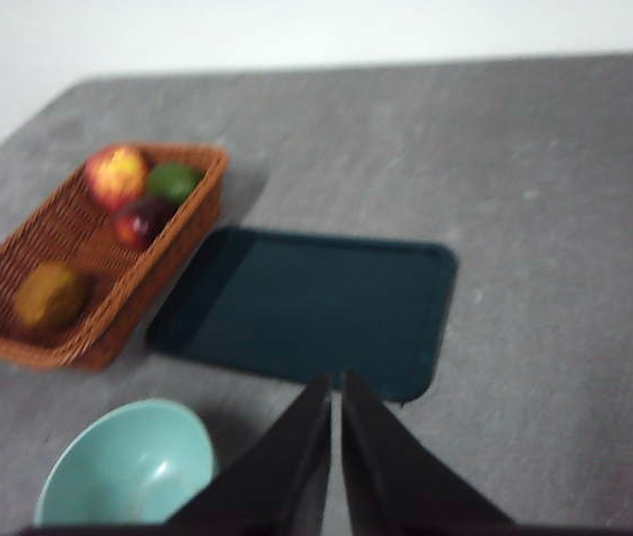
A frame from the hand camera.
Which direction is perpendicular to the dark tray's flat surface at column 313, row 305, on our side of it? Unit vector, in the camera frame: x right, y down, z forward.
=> [-0.24, -0.66, -0.71]
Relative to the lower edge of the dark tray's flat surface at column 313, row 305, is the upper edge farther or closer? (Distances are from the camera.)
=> farther
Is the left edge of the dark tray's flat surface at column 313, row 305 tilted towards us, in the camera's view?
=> no
